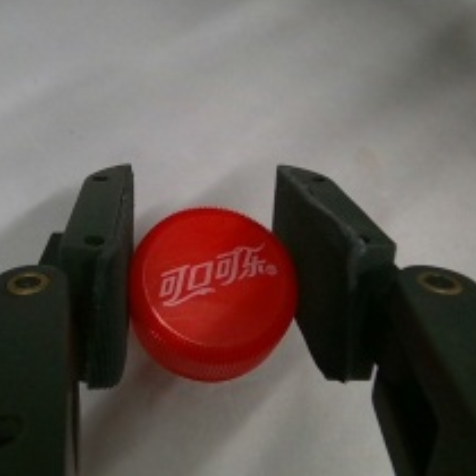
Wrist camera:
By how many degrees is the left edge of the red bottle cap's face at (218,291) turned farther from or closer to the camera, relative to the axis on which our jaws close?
6° closer
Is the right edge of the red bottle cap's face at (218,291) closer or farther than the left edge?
farther
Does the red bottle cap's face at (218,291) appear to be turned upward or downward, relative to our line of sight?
up
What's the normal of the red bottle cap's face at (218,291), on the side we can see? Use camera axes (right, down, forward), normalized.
[0.22, -0.42, -0.88]
